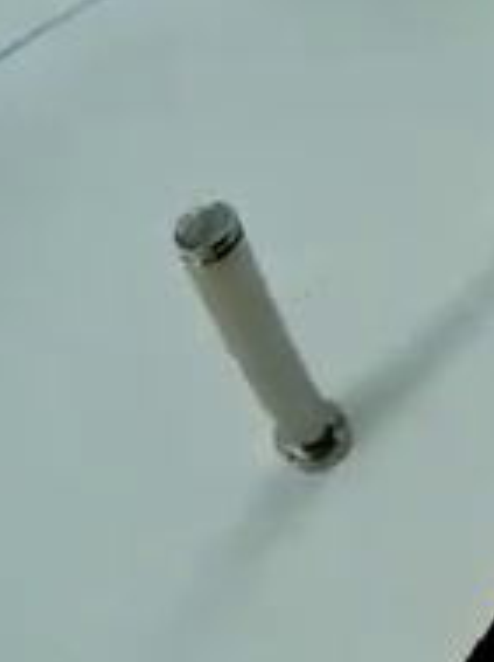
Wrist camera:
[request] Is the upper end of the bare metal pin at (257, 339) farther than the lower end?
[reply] No
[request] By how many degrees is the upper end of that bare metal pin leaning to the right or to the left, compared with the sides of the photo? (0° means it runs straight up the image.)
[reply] Left by 29°
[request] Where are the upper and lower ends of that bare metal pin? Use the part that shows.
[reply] (192, 208) and (332, 464)
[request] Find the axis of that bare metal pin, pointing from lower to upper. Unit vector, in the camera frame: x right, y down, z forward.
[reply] x=-0.37, y=-0.64, z=-0.68
